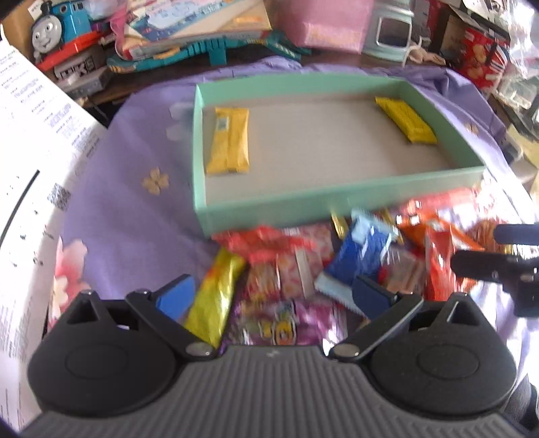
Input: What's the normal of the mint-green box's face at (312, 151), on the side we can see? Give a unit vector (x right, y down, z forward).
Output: [0.01, -0.53, -0.85]
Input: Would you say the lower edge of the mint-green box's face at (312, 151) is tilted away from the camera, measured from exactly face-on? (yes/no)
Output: No.
